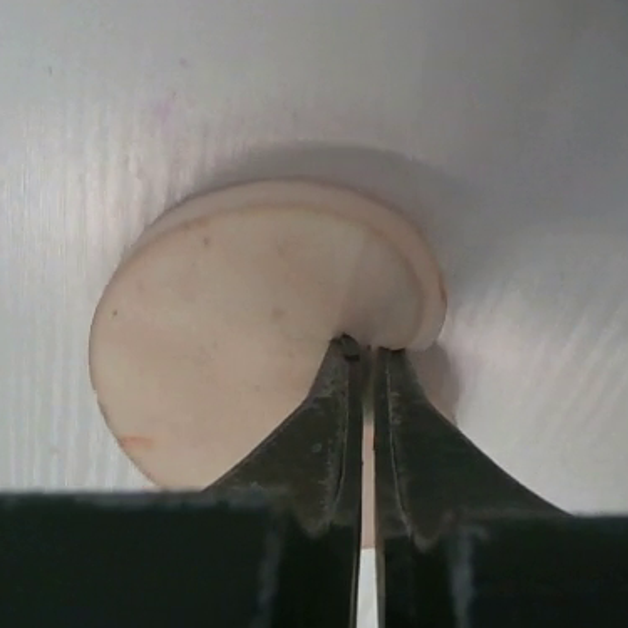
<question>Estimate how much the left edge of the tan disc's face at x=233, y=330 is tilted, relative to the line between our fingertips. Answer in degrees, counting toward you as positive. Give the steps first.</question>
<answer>Normal (right, down, forward): (-0.17, 0.49, -0.85)
Line between the fingertips: (1.00, 0.00, -0.08)
Result: -6</answer>
